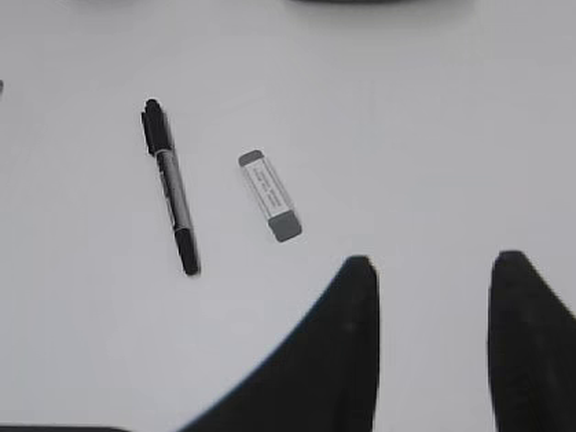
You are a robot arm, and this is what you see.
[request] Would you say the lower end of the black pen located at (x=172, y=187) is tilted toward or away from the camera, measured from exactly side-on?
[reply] Toward.
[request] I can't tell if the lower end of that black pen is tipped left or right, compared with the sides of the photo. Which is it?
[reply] Right.
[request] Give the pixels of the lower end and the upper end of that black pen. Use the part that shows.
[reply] (x=194, y=274) and (x=150, y=99)
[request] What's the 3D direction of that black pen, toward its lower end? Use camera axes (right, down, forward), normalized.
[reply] [0.28, 0.76, -0.59]
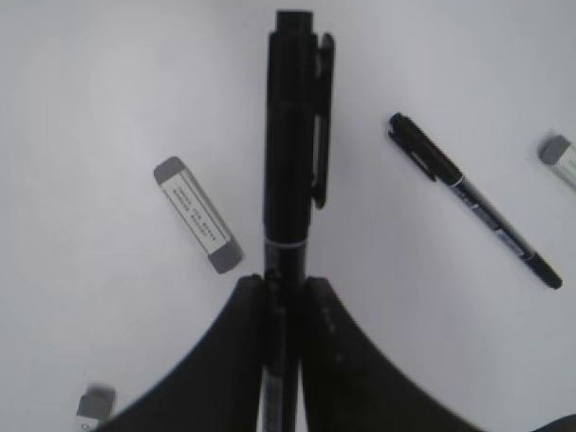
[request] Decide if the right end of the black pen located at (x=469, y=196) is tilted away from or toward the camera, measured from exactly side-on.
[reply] Away.
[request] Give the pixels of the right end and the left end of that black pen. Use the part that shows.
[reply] (x=560, y=286) and (x=390, y=118)
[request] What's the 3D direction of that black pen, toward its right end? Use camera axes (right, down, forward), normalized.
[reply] [0.72, 0.64, 0.25]
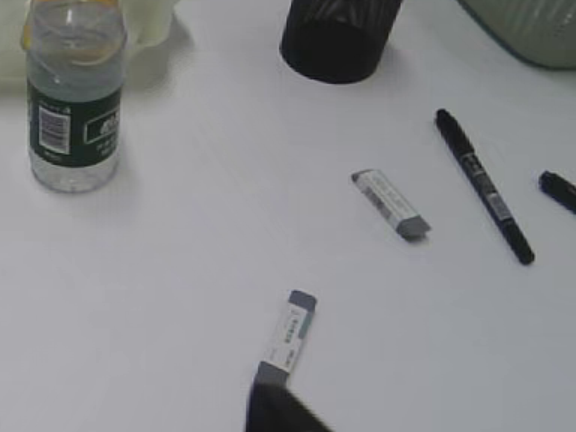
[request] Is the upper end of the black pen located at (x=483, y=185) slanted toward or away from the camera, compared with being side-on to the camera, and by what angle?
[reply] 36 deg away.
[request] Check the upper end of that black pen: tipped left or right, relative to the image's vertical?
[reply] Left.
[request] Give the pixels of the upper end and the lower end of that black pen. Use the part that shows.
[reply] (x=438, y=110) and (x=530, y=263)
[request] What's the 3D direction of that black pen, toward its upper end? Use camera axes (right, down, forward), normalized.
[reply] [-0.25, -0.74, 0.63]
